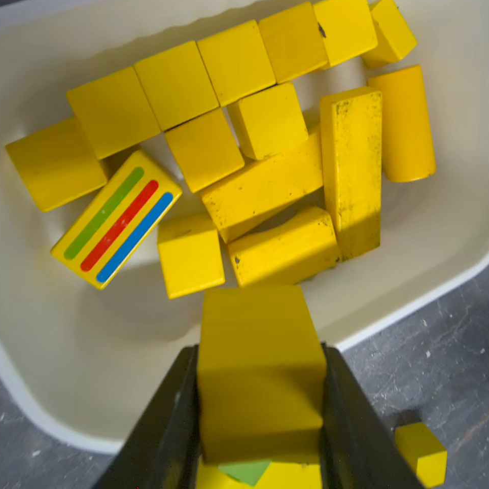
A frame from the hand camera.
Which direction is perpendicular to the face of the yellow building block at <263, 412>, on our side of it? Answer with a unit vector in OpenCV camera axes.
(0.06, 0.26, -0.96)
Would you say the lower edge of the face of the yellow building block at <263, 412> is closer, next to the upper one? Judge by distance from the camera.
No
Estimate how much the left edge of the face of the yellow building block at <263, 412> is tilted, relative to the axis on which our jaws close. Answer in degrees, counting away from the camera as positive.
-6
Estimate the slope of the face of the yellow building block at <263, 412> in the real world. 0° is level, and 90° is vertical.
10°
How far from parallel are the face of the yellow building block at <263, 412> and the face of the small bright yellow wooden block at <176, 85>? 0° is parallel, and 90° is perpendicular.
10°
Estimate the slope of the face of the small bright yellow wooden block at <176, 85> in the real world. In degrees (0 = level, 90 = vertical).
0°
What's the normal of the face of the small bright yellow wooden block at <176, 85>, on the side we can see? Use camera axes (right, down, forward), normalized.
(0.22, 0.30, -0.93)
